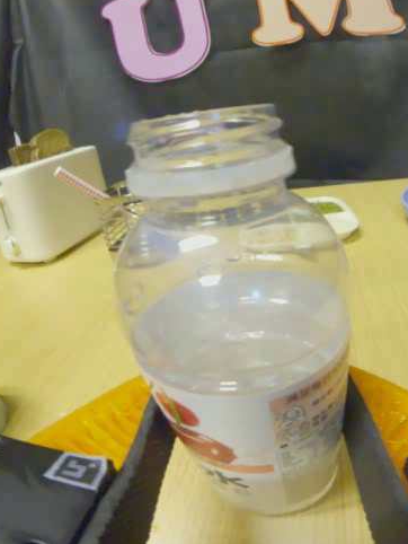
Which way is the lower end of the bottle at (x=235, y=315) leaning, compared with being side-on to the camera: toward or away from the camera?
Away.
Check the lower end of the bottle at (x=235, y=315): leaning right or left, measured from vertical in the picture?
Right.
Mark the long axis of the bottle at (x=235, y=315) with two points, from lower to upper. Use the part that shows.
(x=286, y=512) and (x=196, y=111)
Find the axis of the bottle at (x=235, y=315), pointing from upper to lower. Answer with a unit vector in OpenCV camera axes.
(0.18, 0.96, 0.20)
